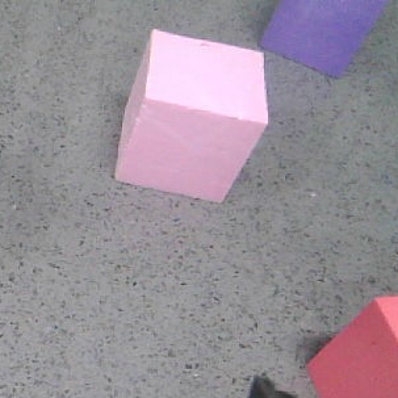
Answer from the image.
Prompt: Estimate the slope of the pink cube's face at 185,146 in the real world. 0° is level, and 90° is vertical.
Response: 90 deg

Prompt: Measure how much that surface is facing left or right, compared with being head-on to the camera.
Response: 2 deg left

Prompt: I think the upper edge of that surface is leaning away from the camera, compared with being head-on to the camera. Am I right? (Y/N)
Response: N

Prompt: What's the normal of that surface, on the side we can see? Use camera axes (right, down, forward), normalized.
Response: x=-0.02, y=0.71, z=-0.70

